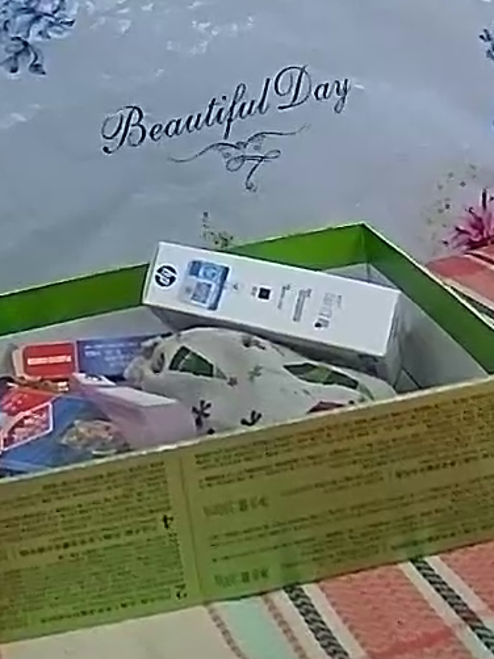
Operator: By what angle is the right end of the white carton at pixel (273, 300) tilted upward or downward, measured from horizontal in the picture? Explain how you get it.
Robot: Ends: right (400, 331); left (145, 272)
Result: 13° downward.
